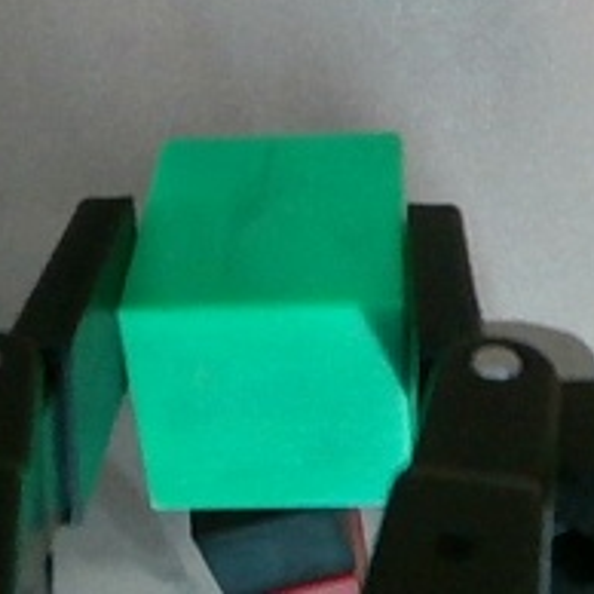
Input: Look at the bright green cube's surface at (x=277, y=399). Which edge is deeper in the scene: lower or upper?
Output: the lower edge
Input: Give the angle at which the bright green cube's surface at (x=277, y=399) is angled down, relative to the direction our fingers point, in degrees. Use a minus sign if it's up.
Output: 16
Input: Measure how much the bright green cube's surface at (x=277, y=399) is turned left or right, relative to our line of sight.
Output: left by 6 degrees
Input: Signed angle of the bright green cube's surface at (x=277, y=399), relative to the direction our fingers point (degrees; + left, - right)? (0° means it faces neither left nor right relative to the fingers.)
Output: 2
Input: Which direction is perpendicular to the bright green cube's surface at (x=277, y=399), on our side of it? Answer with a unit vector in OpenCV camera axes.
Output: x=-0.07, y=0.65, z=-0.76
